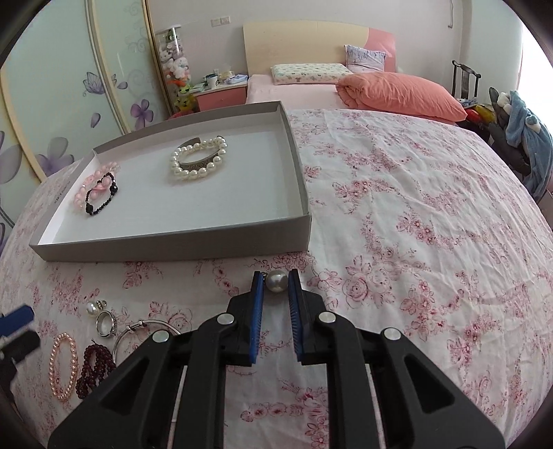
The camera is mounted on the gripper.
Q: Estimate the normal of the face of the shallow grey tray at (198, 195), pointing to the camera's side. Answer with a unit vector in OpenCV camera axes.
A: [-0.07, -0.61, -0.79]
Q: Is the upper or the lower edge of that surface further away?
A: The upper edge
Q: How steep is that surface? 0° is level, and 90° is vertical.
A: 1°
